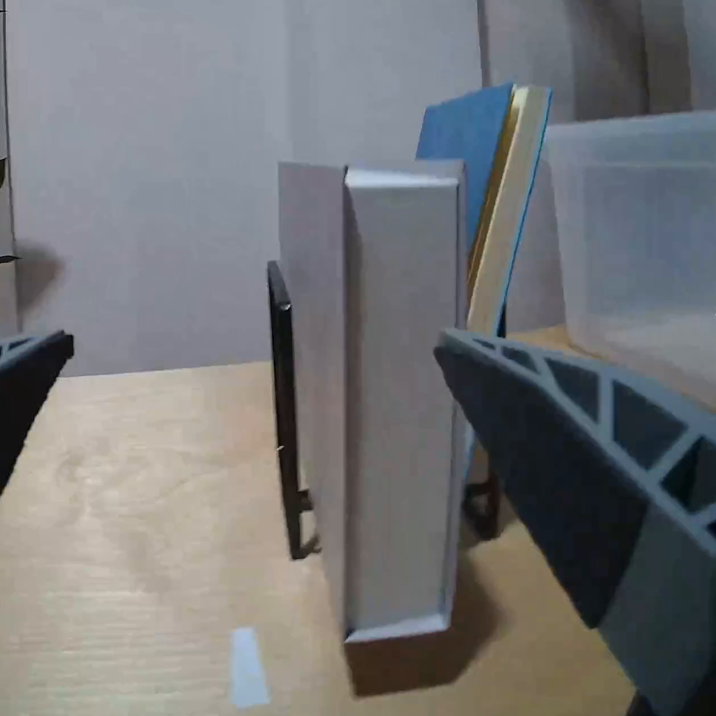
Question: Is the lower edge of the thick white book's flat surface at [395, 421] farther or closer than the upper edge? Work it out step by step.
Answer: Normal (right, down, forward): (0.26, 0.33, -0.91)
Result: farther

